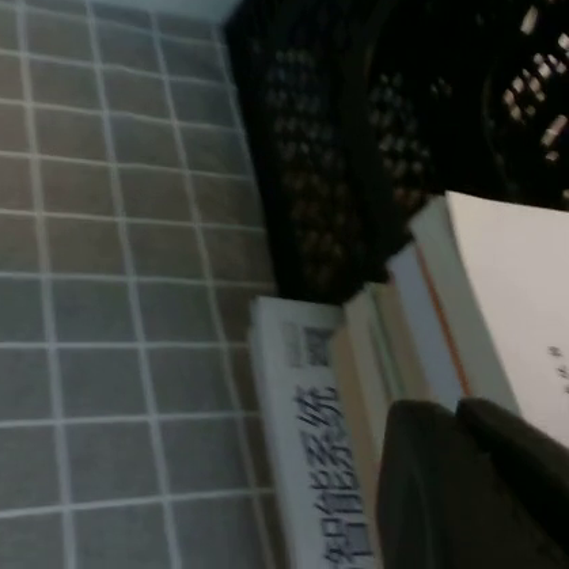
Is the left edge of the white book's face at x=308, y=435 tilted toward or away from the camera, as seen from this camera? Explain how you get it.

Normal (right, down, forward): (0.47, -0.48, -0.74)
Result: Toward the camera.

